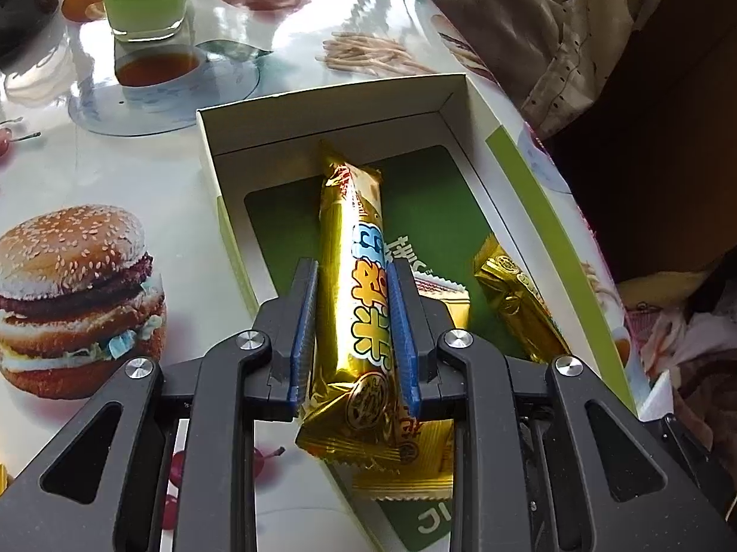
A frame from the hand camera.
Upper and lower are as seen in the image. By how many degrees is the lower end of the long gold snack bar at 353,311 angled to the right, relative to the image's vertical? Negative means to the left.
0
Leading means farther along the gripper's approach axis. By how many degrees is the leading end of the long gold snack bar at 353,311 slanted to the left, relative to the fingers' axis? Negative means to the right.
-1
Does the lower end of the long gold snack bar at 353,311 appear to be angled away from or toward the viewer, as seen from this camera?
toward
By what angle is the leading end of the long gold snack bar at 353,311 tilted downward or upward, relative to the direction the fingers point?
up by 28°
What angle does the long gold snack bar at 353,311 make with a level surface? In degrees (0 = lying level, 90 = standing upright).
16°
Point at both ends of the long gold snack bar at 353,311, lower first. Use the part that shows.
351,469 and 354,150
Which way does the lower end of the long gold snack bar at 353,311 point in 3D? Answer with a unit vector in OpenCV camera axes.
(0.02, 0.85, -0.52)
